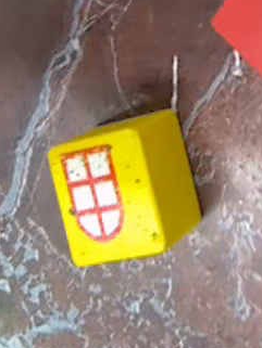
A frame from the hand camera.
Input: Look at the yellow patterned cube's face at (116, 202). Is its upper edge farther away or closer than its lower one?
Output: Closer
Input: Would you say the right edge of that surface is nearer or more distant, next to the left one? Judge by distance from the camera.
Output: Nearer
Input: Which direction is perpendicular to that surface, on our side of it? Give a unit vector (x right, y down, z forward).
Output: (-0.54, 0.29, -0.79)
